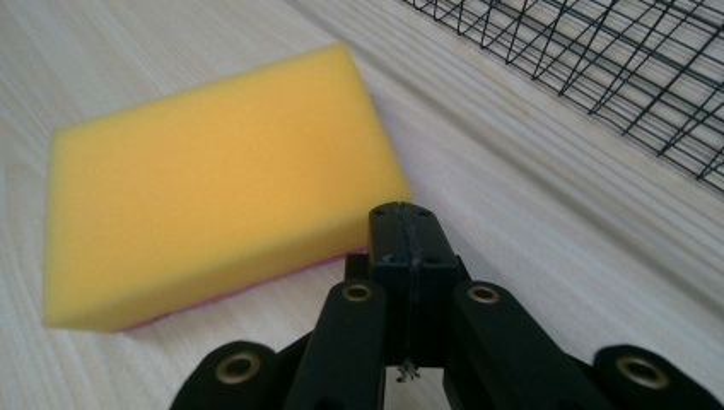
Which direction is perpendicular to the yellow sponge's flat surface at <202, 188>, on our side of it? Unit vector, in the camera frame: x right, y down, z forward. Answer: x=-0.10, y=-0.40, z=-0.91
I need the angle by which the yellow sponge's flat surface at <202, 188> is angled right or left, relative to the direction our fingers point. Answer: left by 8°
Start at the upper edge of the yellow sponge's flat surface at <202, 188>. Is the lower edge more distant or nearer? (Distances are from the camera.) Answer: nearer
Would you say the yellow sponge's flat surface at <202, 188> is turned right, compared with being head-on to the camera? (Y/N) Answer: N
